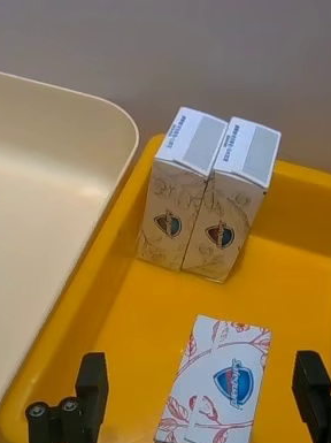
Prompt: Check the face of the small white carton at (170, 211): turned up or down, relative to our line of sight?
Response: down

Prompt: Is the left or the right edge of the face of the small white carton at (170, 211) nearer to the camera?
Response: right

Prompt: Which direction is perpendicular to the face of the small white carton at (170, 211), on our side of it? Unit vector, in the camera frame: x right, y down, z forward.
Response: (-0.30, 0.66, -0.69)

